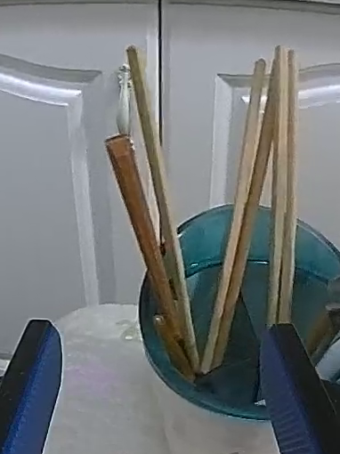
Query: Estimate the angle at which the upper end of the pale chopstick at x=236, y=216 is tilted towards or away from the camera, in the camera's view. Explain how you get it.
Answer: Ends: upper x=263, y=60; lower x=206, y=371
Axis, lower to upper (right, down, forward): (0.17, -0.97, -0.15)
Result: Towards by 7°
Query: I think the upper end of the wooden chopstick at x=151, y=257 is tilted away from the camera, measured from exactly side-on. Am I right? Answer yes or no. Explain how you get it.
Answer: Ends: upper x=117, y=135; lower x=185, y=378
Axis, lower to upper (right, down, forward): (-0.21, -0.85, -0.48)
Result: No
